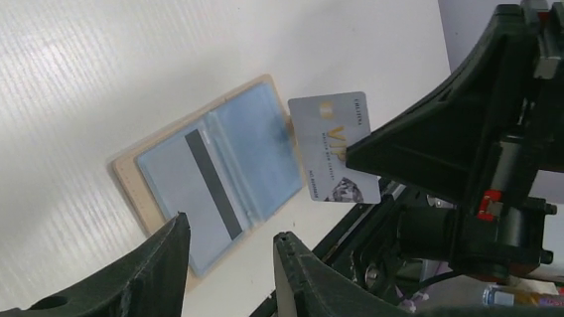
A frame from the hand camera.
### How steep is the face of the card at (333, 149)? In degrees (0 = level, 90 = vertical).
81 degrees.

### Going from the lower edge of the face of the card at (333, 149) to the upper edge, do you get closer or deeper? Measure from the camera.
Closer.

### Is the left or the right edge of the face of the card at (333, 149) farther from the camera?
Left.

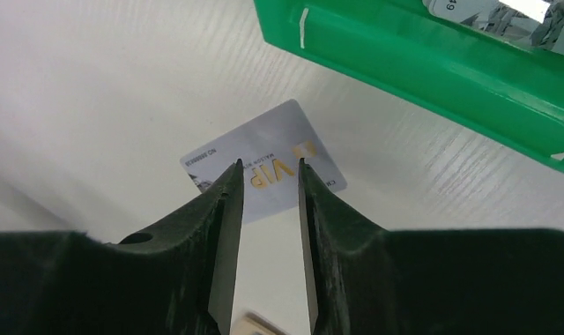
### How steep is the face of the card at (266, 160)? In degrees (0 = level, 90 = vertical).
0 degrees.

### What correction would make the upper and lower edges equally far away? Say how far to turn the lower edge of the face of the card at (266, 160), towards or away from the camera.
Turn it 31 degrees towards the camera.

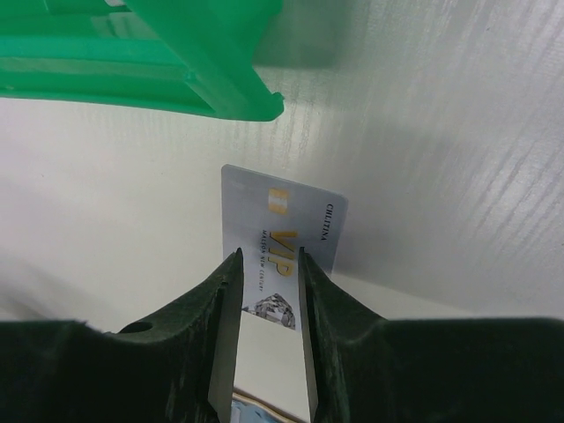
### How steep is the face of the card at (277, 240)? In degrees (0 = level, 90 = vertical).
0 degrees.

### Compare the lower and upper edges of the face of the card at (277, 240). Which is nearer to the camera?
Upper.

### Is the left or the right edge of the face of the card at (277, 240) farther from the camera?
Left.

